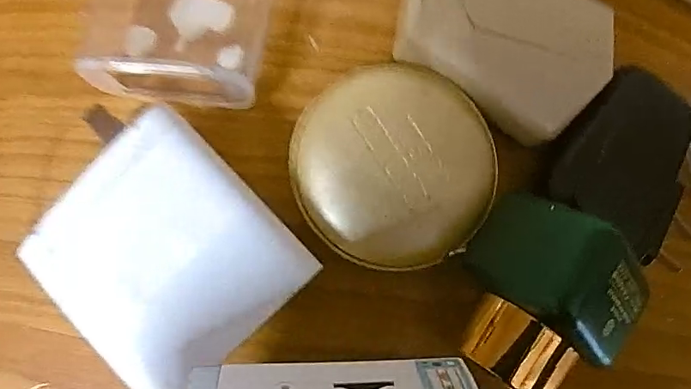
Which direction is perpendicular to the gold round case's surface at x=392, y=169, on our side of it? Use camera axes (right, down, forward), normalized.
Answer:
x=0.05, y=-0.10, z=-0.99
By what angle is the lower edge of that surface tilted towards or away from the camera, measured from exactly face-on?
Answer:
8° towards the camera
